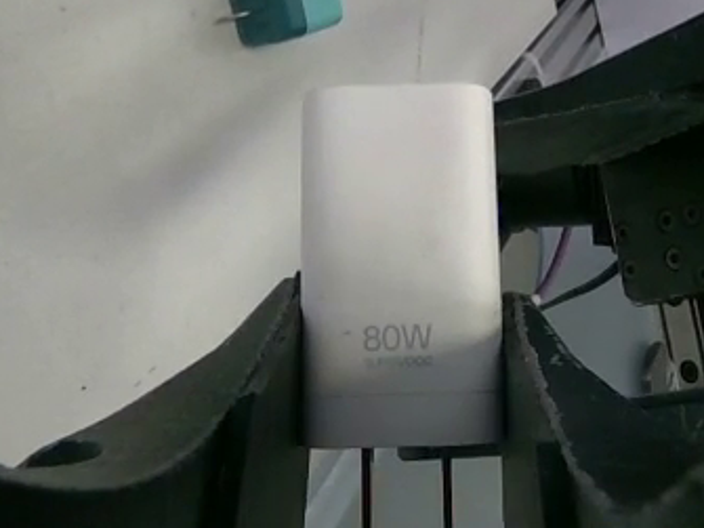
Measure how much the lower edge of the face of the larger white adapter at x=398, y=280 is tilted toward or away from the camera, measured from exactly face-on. Toward by 7 deg.
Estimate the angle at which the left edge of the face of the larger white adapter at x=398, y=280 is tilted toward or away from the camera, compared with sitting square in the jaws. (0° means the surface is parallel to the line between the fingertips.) 0 deg.
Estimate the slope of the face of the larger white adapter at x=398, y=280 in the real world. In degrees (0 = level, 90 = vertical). 63 deg.
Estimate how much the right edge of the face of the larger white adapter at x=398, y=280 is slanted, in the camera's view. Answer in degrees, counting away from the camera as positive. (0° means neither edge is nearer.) -4
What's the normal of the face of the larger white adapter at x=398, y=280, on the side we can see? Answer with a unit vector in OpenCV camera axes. x=-0.12, y=-0.14, z=-0.98
